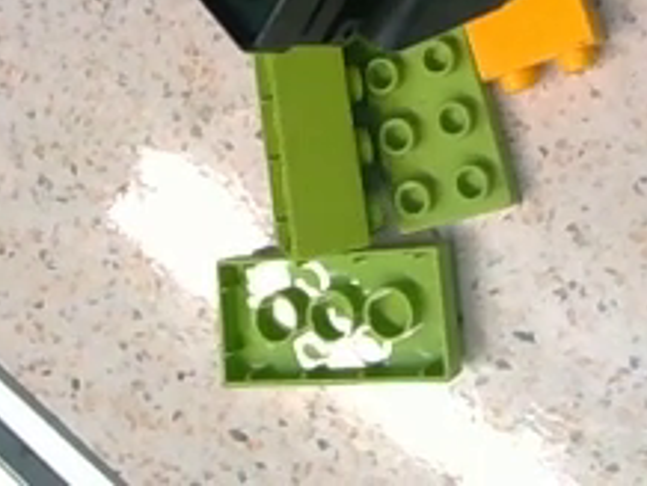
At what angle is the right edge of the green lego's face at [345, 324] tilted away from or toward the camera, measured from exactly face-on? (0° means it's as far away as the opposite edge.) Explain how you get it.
Normal (right, down, forward): [-0.41, 0.20, -0.89]
Result: 24° toward the camera.
